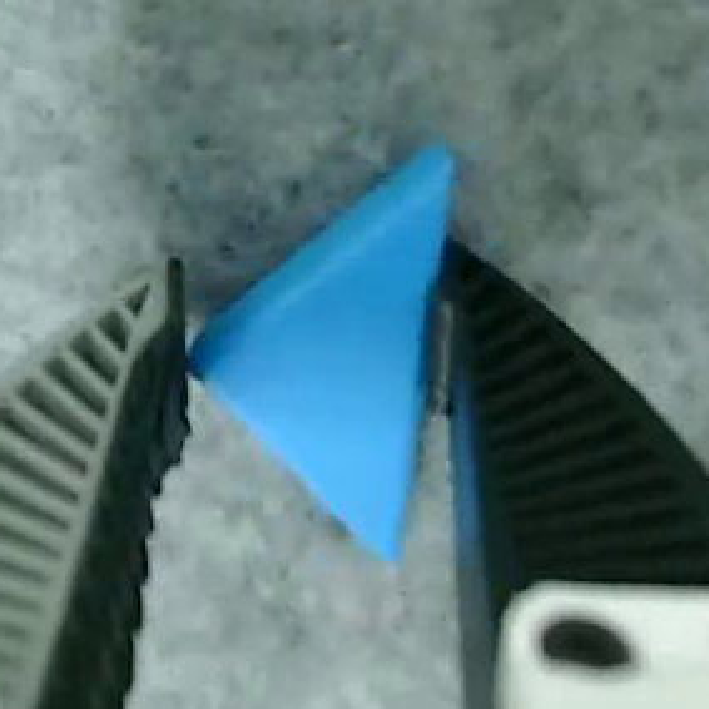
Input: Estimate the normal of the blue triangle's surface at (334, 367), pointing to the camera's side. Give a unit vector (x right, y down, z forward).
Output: (0.05, 0.49, -0.87)
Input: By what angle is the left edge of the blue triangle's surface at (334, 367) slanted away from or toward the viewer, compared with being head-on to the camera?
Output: 2 degrees toward.
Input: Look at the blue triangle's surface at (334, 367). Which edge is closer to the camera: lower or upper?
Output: Upper.
